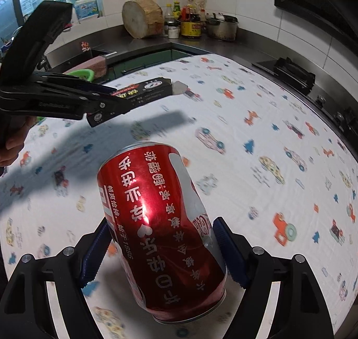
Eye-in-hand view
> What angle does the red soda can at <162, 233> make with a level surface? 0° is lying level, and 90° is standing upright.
13 deg
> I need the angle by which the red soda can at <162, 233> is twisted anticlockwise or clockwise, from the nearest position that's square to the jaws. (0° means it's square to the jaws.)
22 deg anticlockwise
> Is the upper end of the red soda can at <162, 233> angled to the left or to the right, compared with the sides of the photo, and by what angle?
19 deg left
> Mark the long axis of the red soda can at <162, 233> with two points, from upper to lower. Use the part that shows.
<134, 143> and <194, 319>
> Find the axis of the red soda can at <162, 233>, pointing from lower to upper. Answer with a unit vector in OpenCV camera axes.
x=-0.35, y=-0.89, z=0.31
